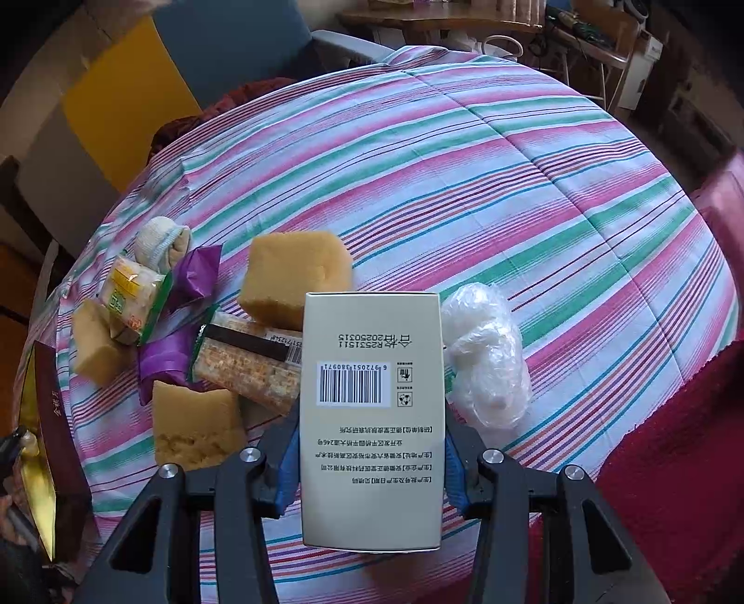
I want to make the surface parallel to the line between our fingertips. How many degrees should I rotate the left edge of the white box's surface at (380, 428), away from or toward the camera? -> turn it 2° toward the camera
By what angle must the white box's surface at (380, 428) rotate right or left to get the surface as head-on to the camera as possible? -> 0°
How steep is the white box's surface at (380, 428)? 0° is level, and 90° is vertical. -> 8°
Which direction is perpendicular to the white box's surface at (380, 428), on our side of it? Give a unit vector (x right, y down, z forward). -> [-0.03, -0.36, -0.93]
